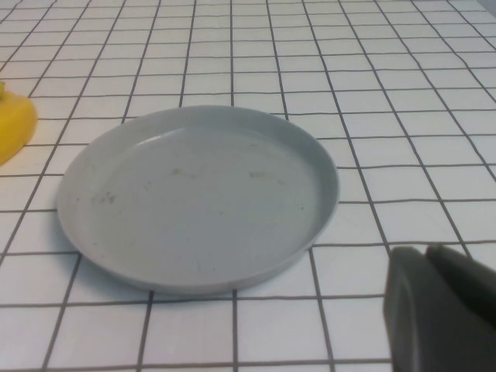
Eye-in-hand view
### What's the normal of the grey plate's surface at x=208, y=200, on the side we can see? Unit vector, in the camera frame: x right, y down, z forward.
[-0.01, -0.75, -0.66]

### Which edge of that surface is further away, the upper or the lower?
the upper edge

